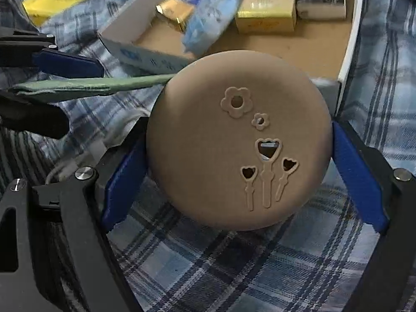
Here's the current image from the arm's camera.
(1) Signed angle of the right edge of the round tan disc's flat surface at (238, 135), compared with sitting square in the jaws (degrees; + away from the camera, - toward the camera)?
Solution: 4
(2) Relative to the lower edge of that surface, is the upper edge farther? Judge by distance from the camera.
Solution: No.
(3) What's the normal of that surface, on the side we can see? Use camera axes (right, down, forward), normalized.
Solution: (-0.06, 0.24, -0.97)
